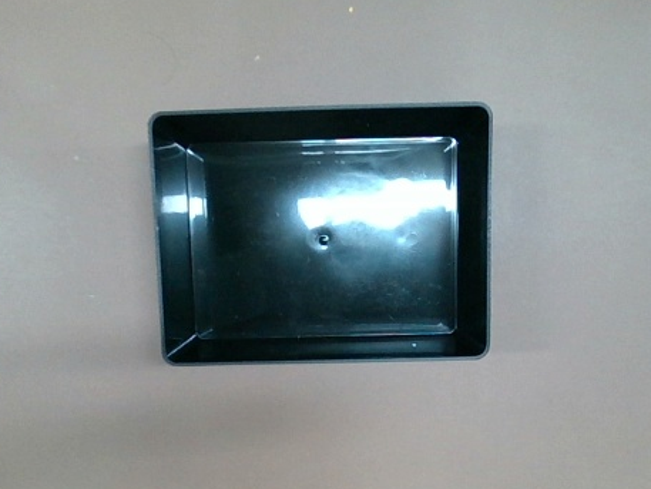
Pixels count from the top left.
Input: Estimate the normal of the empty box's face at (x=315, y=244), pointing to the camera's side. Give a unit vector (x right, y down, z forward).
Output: (-0.02, -0.01, -1.00)
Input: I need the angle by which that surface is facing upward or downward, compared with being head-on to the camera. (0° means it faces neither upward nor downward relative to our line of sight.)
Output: 0°
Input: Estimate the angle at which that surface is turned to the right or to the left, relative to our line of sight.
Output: 2° to the left
